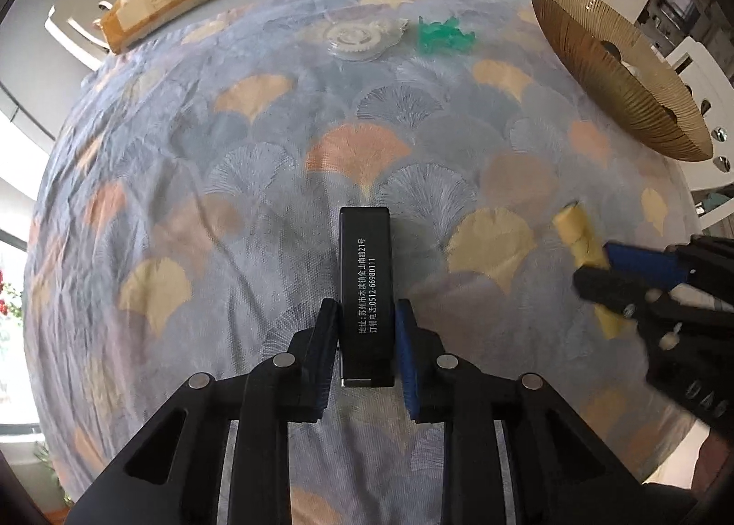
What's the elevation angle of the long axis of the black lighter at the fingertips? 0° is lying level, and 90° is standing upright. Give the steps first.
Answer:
Ends: lower (368,387); upper (365,206)
Axis, upper to lower (right, down, forward): [0.02, 0.98, -0.20]
Up: [0.02, -0.21, -0.98]
Result: 1°
